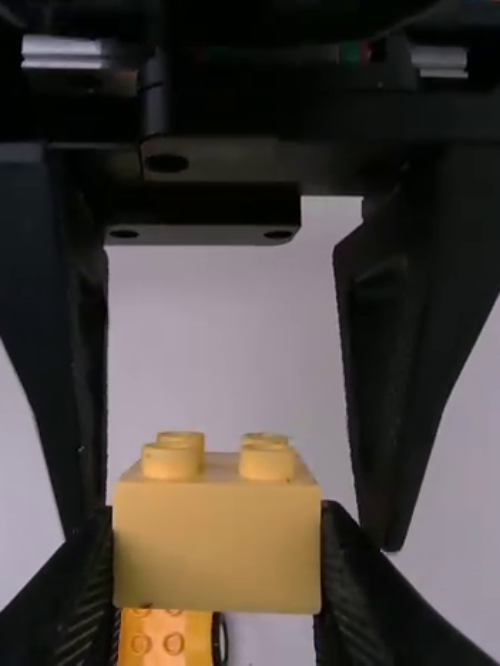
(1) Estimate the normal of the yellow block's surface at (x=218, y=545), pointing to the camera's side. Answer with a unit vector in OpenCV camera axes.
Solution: x=0.02, y=-0.06, z=-1.00
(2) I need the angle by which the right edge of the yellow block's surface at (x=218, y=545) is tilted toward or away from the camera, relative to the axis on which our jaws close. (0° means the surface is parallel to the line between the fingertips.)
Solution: Toward by 2°
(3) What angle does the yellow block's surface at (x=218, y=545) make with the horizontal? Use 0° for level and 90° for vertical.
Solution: 27°
